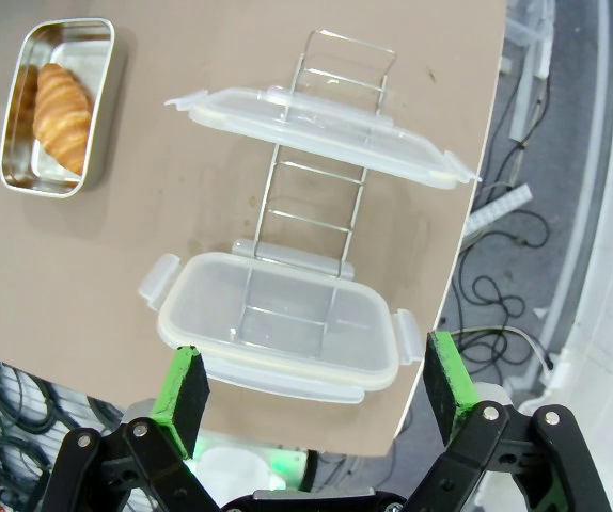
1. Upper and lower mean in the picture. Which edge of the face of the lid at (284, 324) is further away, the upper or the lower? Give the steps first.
Normal (right, down, forward): (0.23, -0.89, -0.40)
Result: upper
